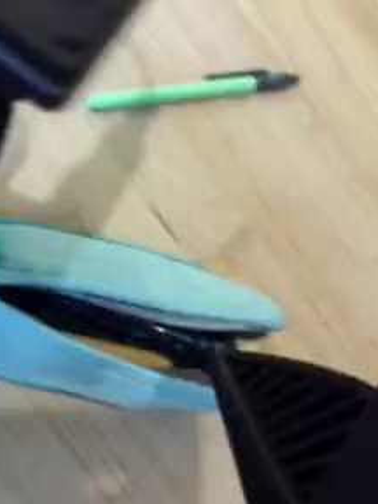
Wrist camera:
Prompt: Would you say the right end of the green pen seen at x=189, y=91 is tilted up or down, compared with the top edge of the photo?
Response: Up.

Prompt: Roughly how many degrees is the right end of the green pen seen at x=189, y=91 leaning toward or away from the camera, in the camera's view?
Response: Away from the camera by 24°.

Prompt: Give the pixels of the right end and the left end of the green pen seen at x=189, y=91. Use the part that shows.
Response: x=298, y=75 and x=88, y=106

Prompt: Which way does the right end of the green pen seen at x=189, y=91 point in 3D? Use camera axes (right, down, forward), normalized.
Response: (0.91, -0.17, 0.37)

